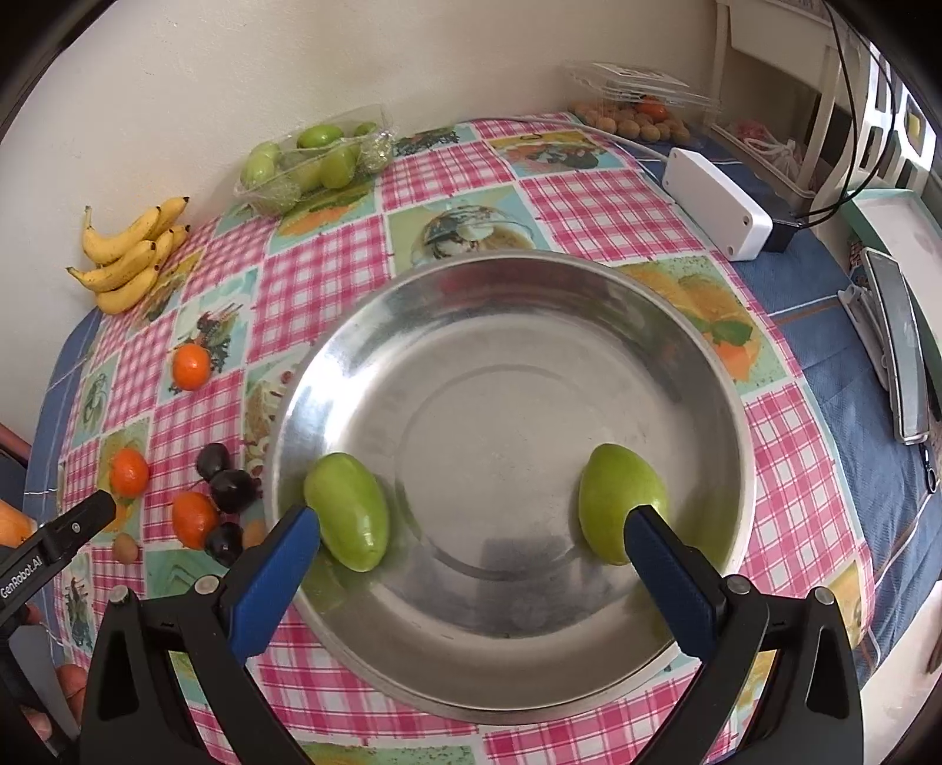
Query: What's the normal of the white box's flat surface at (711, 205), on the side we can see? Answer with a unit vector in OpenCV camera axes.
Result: (-0.98, 0.18, -0.10)
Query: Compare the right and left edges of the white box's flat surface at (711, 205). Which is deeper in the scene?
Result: The left edge.
